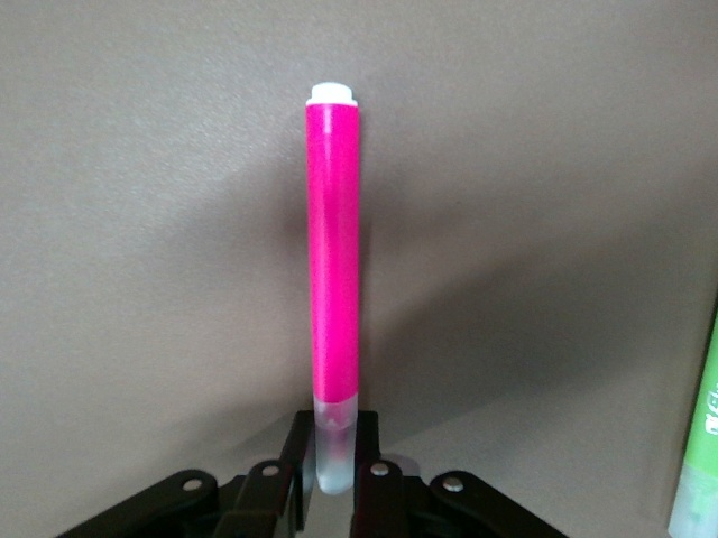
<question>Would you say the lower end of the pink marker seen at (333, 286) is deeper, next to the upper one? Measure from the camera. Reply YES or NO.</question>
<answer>YES</answer>
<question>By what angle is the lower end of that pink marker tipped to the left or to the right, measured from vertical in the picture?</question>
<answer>Right by 1°</answer>
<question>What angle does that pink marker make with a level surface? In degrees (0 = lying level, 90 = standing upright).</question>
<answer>2°</answer>
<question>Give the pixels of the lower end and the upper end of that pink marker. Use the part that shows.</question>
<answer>(339, 493) and (328, 83)</answer>
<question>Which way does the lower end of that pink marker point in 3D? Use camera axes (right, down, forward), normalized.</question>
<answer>[0.01, 0.97, 0.25]</answer>
